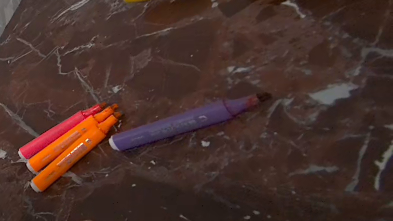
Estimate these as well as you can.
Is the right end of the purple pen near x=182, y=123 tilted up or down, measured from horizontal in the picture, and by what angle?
up by 17 degrees
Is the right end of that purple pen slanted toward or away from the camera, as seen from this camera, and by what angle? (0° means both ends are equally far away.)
toward by 18 degrees
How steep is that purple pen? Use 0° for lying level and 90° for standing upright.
1 degree
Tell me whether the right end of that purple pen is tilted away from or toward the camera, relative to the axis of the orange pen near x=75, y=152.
toward
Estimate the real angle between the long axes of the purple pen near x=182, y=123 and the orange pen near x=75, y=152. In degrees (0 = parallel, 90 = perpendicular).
30 degrees
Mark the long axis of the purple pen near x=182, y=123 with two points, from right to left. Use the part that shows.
x=270, y=95 and x=110, y=145
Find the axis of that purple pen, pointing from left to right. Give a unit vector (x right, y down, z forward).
(0.88, -0.40, -0.27)
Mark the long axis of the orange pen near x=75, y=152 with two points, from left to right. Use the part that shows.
x=33, y=189 and x=120, y=114
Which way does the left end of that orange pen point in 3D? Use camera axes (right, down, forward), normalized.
(-0.70, 0.71, -0.11)
